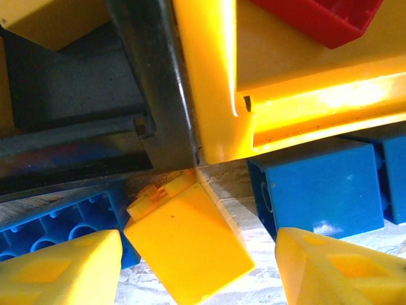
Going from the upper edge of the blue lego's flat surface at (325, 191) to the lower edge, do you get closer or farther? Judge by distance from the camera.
farther
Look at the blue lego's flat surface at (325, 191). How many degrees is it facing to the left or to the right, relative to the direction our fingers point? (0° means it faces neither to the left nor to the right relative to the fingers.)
1° to the right
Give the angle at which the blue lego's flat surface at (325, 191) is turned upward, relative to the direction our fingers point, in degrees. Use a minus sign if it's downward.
19
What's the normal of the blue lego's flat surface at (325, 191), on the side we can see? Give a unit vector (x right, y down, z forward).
[0.04, 0.14, -0.99]
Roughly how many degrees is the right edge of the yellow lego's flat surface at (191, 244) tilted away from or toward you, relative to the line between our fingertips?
1° away from me
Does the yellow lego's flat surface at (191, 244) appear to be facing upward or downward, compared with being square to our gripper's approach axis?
upward
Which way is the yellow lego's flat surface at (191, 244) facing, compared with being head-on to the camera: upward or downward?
downward
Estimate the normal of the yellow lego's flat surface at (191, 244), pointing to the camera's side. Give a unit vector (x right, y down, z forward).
[0.04, 0.12, -0.99]
